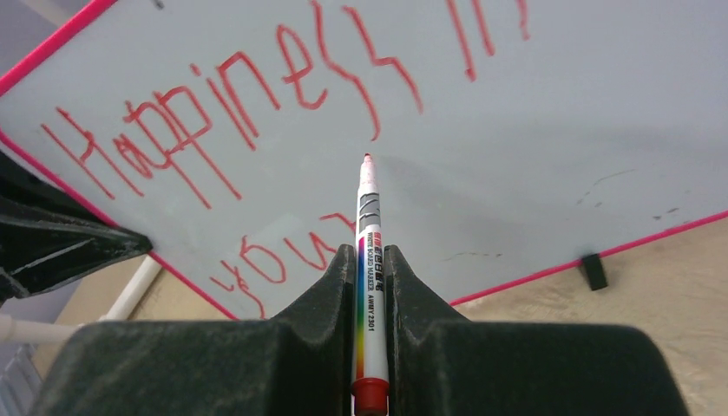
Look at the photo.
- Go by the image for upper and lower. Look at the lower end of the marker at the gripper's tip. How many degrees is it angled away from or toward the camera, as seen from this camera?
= 57 deg toward the camera
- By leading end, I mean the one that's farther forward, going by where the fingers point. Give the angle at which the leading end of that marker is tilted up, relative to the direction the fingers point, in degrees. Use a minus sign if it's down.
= -15
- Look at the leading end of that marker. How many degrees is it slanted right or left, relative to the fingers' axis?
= 1 deg left
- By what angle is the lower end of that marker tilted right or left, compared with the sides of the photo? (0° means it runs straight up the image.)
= 1 deg right
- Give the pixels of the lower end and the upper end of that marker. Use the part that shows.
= [370, 415] and [367, 153]
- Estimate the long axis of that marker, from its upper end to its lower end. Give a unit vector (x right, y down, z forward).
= x=0.00, y=0.51, z=-0.86
